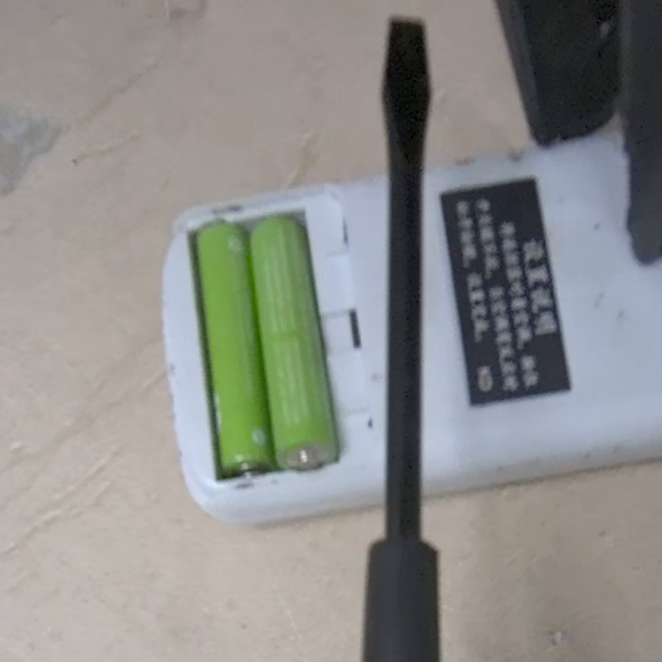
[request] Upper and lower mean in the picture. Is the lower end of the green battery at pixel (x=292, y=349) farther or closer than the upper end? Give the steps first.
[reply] Ends: lower (x=308, y=469); upper (x=273, y=216)
Axis, upper to lower (right, down, forward): [0.13, 0.86, -0.49]
Result: Closer.
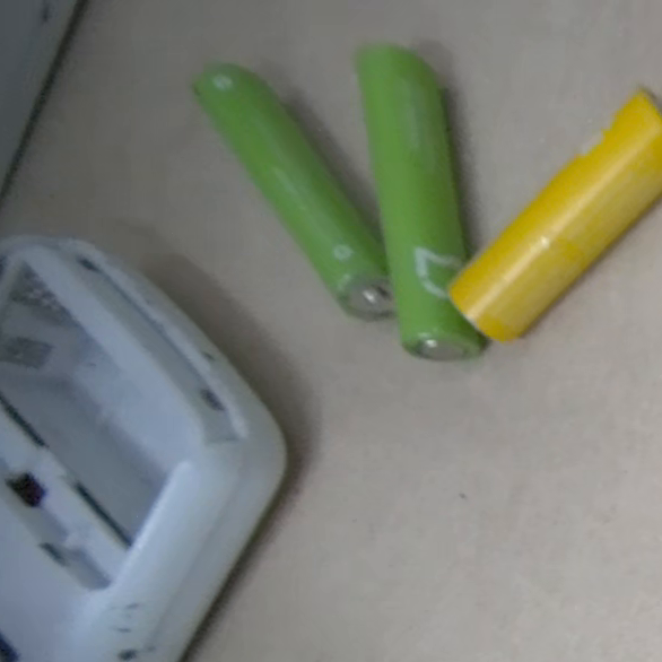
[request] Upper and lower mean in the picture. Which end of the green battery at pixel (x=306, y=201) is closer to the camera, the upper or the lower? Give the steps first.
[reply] Ends: upper (x=212, y=64); lower (x=385, y=315)
Axis, lower to upper (right, down, forward): [-0.33, -0.67, 0.67]
Result: Lower.
